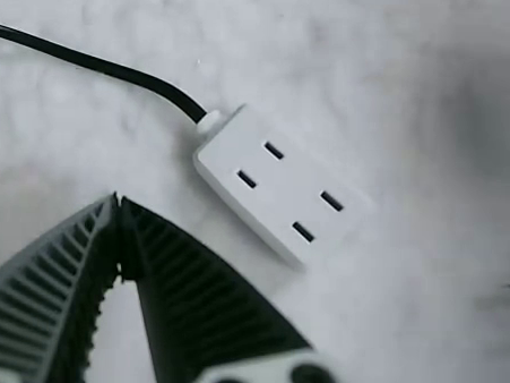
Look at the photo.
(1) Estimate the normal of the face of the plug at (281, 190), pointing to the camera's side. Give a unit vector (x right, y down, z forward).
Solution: x=0.02, y=-0.18, z=-0.98
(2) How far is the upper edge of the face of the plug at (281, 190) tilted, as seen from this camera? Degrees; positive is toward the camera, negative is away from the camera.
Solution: -11
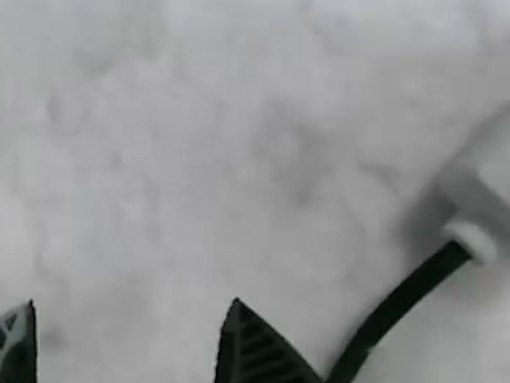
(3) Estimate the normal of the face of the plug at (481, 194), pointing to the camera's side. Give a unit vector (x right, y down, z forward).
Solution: x=0.05, y=-0.08, z=-1.00
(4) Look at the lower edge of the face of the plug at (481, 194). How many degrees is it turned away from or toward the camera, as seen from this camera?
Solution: 5 deg toward.
